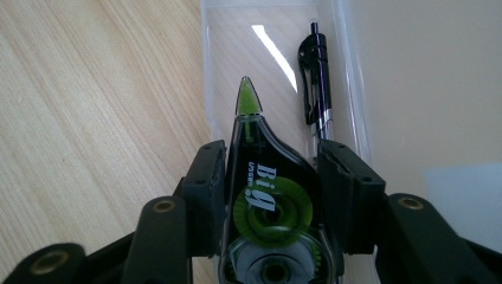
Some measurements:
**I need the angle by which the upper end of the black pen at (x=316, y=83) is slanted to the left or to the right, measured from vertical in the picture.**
Left by 5°

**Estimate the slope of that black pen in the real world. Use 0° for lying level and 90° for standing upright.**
7°

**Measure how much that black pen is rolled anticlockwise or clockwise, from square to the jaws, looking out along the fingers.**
Anticlockwise by 5°

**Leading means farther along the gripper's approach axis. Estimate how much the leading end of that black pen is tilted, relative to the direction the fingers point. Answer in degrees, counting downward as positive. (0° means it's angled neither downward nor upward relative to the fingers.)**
-70

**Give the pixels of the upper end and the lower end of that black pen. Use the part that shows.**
(x=310, y=23) and (x=321, y=138)

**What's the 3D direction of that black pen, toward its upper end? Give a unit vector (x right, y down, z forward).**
(-0.08, -1.00, 0.04)

